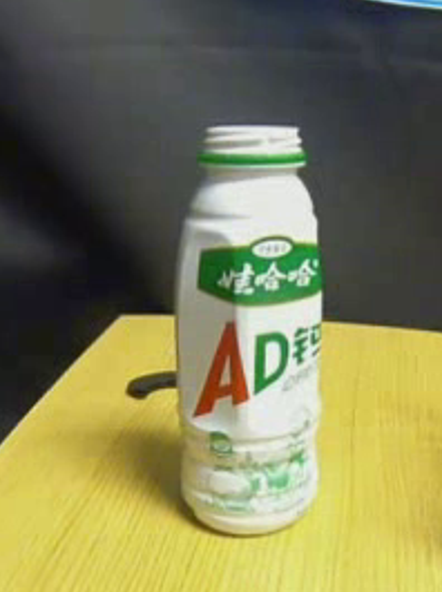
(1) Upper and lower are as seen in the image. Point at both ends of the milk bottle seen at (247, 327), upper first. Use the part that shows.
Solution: (255, 123) and (243, 535)
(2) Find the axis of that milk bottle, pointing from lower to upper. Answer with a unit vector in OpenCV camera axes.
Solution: x=0.01, y=-1.00, z=-0.09
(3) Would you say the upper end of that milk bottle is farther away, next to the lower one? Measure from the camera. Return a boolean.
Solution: False
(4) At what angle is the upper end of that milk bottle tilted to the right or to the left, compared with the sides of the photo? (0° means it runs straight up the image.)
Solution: 2 deg to the right
